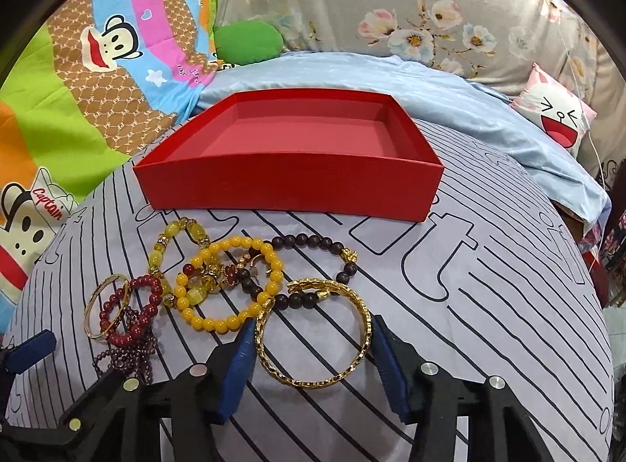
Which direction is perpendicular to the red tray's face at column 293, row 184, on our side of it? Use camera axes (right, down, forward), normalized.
x=-0.12, y=0.72, z=-0.69

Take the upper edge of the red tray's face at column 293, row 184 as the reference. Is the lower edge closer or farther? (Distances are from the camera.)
farther

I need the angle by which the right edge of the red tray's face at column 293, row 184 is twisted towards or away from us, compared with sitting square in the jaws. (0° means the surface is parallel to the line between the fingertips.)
6° towards us

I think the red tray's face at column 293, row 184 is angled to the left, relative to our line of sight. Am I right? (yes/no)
yes

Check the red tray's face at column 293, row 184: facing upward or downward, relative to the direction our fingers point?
downward

